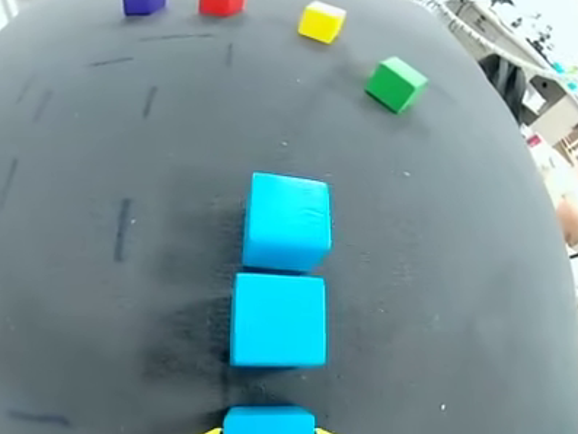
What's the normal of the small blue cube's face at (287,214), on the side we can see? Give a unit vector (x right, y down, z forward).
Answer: (0.23, -0.45, -0.87)
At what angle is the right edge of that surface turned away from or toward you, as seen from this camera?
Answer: Away from me by 14 degrees.
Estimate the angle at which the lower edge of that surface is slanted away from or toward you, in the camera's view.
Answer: Toward me by 28 degrees.
